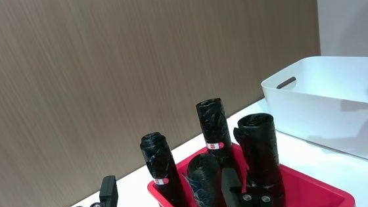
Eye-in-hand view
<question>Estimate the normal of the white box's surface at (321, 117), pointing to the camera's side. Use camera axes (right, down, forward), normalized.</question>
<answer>[-0.78, 0.47, -0.41]</answer>
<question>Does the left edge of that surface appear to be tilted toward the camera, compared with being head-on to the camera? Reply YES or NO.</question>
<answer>NO</answer>
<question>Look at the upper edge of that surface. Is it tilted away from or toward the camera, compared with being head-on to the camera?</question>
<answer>toward</answer>
